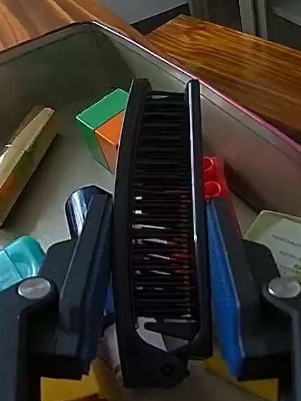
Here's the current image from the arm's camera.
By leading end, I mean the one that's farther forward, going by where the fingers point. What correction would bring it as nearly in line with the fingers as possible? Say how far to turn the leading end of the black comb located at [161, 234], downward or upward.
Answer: turn it 34 degrees down
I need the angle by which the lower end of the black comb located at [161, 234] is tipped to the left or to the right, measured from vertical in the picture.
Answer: 1 degree right
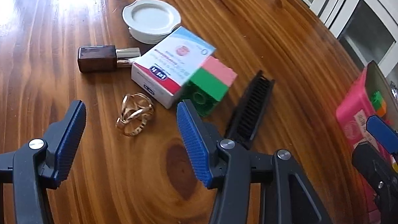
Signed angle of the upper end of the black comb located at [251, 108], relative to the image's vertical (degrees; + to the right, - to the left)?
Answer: 25
